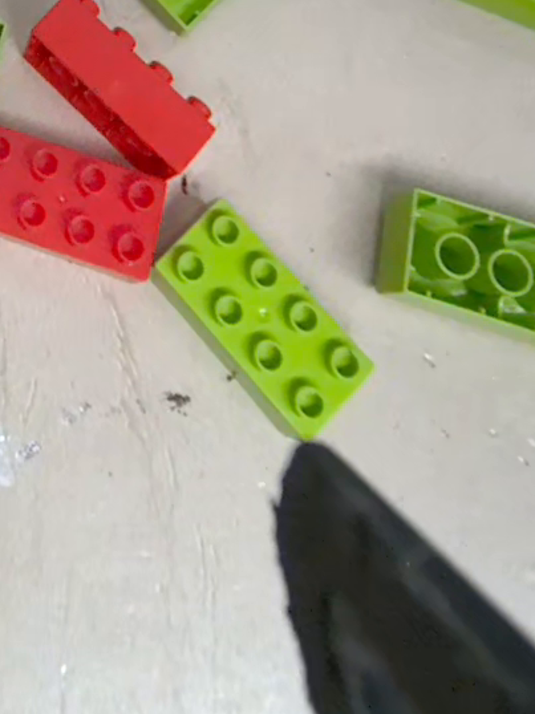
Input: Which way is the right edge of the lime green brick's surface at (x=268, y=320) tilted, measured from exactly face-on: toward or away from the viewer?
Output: Away.
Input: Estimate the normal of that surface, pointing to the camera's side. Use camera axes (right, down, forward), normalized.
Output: (0.32, 0.02, -0.95)
